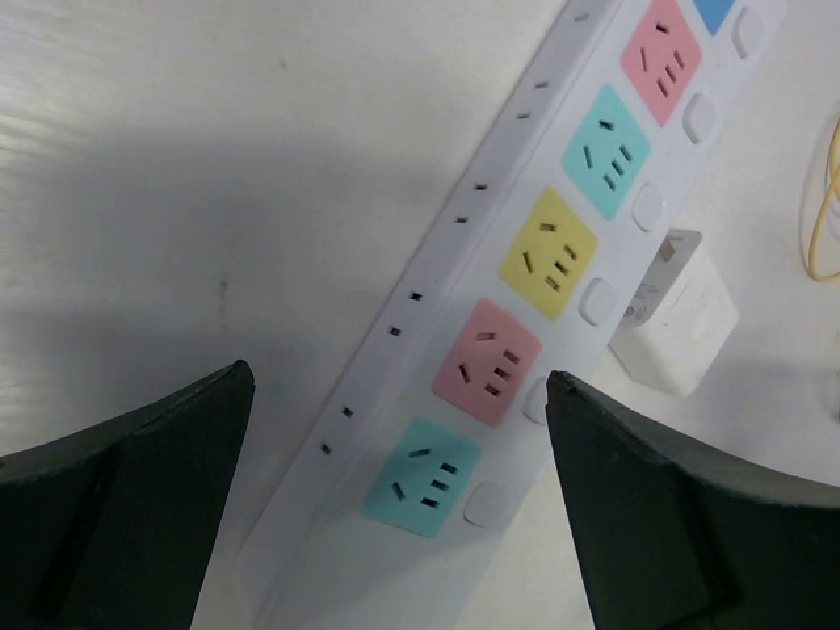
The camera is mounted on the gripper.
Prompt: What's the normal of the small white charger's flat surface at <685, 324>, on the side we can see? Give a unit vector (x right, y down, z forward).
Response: (0.51, 0.20, -0.84)

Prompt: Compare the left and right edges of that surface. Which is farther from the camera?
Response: the right edge

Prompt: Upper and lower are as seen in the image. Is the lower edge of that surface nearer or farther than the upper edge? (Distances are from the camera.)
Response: farther

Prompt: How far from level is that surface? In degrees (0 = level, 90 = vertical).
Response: 0°

